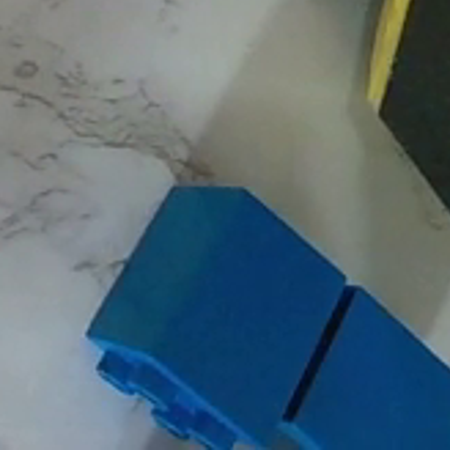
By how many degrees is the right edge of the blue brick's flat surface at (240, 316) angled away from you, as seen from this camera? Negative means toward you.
30
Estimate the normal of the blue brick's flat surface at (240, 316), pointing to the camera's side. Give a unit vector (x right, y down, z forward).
[0.49, 0.00, -0.87]
